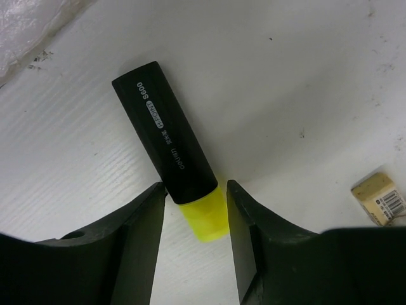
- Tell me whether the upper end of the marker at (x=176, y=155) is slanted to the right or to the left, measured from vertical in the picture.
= Left
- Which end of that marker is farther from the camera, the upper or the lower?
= Lower
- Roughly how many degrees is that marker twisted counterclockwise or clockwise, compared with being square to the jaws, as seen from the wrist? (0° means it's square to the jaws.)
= 25° CCW
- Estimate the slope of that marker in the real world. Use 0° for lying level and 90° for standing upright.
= 5°
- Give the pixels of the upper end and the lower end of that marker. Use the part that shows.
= (x=134, y=69) and (x=218, y=238)
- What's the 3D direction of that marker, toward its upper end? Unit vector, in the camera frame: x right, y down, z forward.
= [-0.39, -0.86, -0.34]
